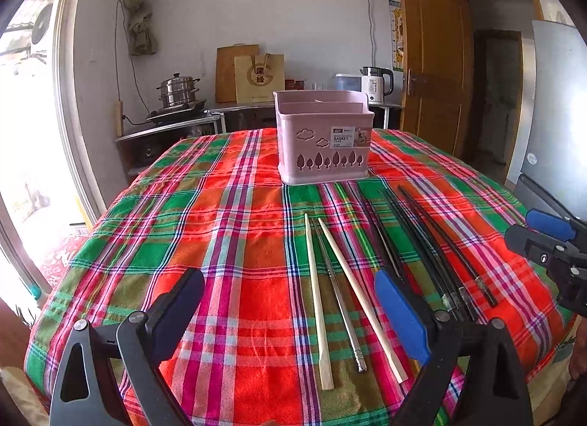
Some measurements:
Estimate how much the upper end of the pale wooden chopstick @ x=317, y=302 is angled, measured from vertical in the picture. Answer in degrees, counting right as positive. -7
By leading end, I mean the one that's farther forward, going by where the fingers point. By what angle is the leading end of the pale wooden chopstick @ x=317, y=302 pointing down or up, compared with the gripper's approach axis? 19 degrees up
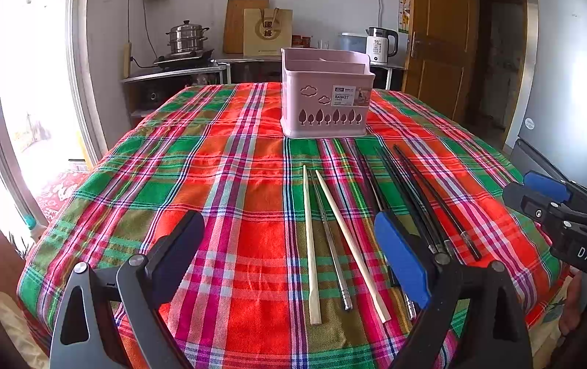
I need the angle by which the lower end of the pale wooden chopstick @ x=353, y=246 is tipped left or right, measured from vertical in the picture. 25 degrees right
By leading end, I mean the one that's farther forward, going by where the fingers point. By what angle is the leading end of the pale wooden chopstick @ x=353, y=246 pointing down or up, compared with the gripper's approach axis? 14 degrees up
